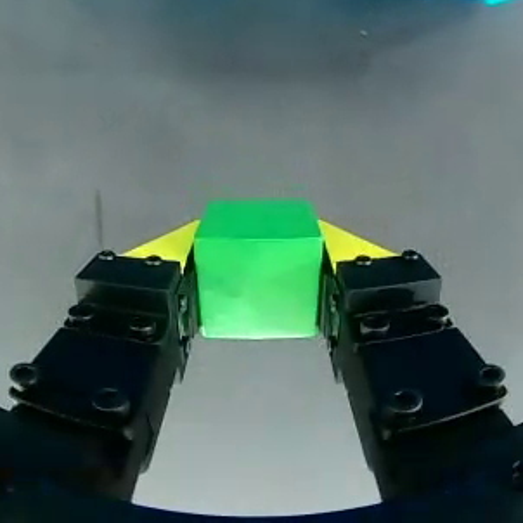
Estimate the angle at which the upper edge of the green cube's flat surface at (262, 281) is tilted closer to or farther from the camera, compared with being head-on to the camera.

28° closer to the camera

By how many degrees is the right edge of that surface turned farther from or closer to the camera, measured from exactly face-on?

2° farther from the camera

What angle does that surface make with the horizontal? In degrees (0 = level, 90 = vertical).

4°

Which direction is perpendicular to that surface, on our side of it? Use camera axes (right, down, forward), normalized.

(0.03, 0.43, -0.90)

